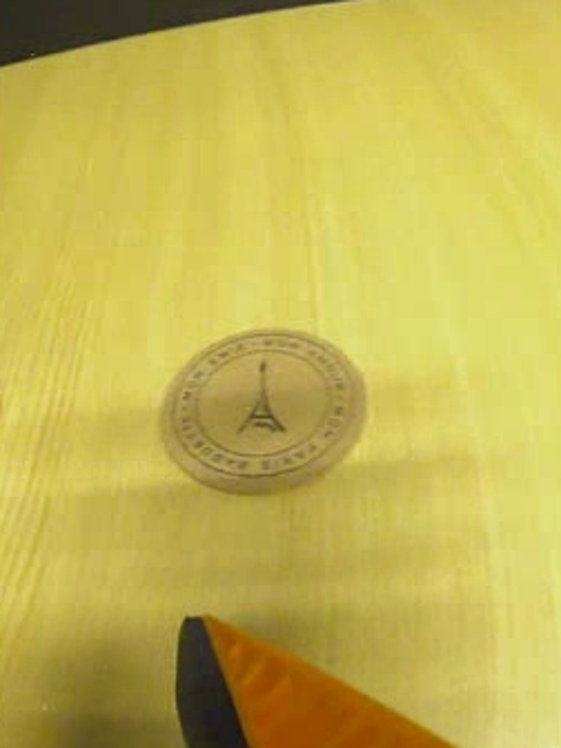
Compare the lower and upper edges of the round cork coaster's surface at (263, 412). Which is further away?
upper
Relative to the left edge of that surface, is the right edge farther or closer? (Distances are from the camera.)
closer
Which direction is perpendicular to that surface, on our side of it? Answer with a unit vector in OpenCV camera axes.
x=-0.15, y=-0.62, z=-0.77
